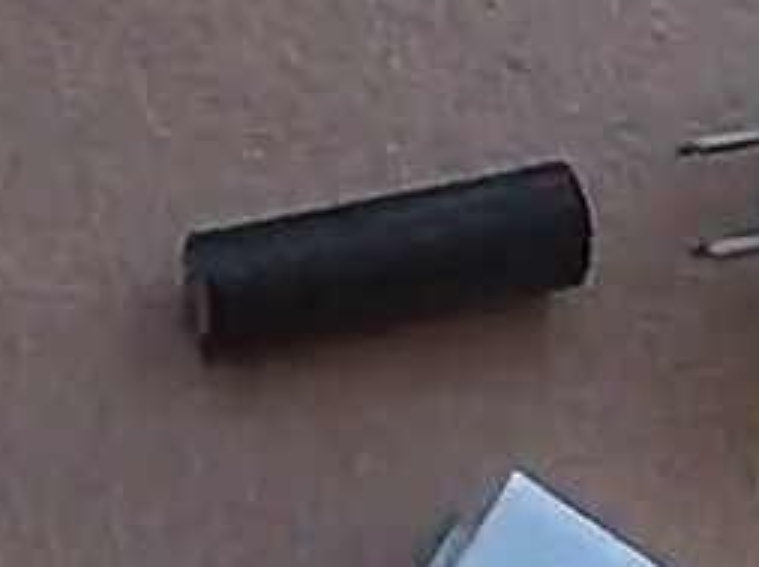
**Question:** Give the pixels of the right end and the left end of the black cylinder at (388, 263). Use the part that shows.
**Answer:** (593, 219) and (182, 302)

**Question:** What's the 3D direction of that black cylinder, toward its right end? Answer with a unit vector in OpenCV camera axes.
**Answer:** (0.94, -0.17, 0.30)

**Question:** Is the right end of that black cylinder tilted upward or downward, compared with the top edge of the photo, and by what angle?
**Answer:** upward by 11 degrees

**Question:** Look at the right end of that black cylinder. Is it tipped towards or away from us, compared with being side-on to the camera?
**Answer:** away from us

